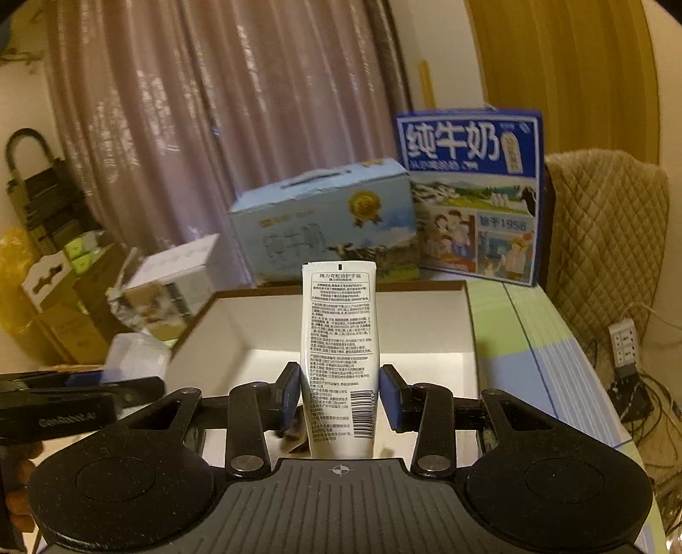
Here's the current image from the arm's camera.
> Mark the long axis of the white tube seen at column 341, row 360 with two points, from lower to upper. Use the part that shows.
column 339, row 459 and column 343, row 260
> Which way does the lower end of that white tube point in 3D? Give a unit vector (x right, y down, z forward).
[-0.02, 0.96, -0.27]
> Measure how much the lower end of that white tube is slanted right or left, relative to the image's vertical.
Left by 1 degree
